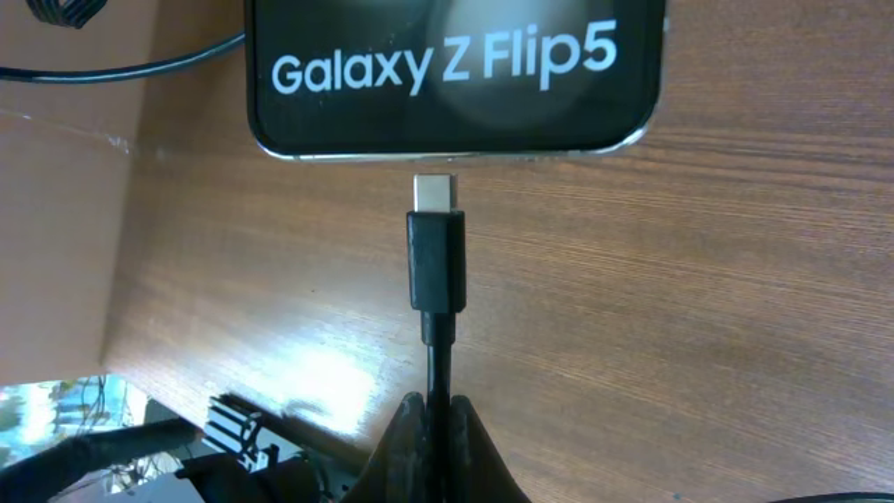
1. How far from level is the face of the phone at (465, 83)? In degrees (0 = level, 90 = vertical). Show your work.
Normal (right, down, forward): (-0.33, 0.12, -0.94)
Up: (-0.50, -0.09, -0.86)
Result: 16 deg
